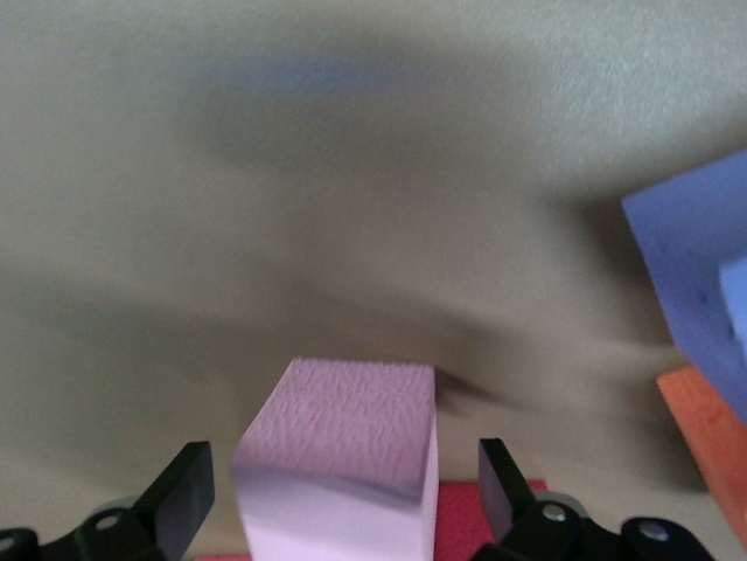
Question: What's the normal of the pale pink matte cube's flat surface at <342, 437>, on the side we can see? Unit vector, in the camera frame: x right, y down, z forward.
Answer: x=-0.05, y=-0.93, z=-0.36

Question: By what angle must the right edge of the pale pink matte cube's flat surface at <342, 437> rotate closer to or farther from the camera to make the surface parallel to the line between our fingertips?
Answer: turn it farther from the camera by 2 deg

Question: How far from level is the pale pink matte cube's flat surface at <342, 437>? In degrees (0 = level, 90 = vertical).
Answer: 89 deg

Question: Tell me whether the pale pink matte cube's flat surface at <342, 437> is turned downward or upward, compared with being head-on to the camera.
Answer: up

